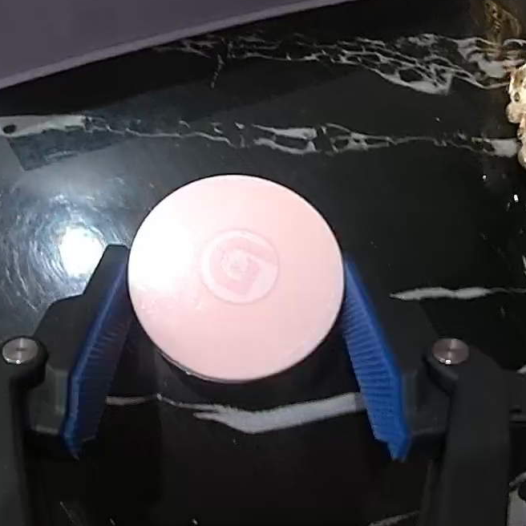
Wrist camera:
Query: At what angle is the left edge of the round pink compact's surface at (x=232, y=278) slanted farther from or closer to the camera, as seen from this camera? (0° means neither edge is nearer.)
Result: closer by 3 deg
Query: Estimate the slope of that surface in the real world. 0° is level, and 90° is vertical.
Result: 1 deg
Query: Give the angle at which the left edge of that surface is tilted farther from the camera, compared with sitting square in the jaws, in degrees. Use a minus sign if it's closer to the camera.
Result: -3
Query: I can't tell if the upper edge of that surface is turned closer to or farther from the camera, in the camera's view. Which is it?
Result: farther
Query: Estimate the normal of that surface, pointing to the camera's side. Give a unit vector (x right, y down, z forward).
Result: (0.11, -0.30, -0.95)
